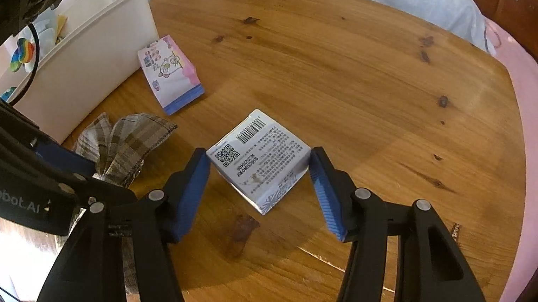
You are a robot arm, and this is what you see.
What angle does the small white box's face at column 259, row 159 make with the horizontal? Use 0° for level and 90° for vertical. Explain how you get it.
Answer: Normal (right, down, forward): [-0.08, -0.36, -0.93]
Up: [-0.08, -0.43, -0.90]
Result: 5 degrees.
